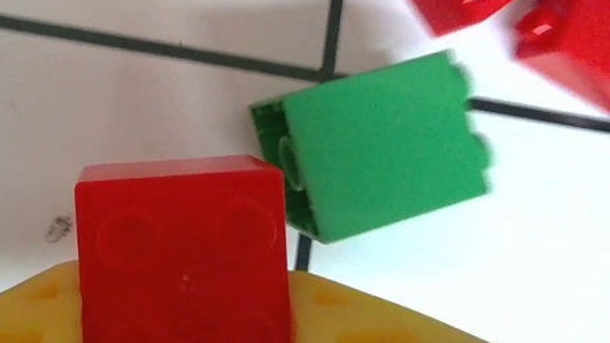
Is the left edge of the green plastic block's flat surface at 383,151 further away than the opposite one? no
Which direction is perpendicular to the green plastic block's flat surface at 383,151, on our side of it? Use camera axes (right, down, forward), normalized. x=0.30, y=0.03, z=-0.95
